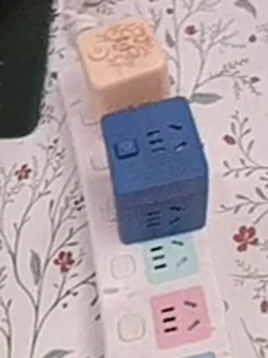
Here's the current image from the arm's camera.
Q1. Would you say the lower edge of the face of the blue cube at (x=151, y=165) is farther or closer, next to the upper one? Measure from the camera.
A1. closer

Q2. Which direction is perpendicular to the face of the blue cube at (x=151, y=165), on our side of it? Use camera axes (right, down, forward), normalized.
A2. x=-0.09, y=-0.54, z=-0.84

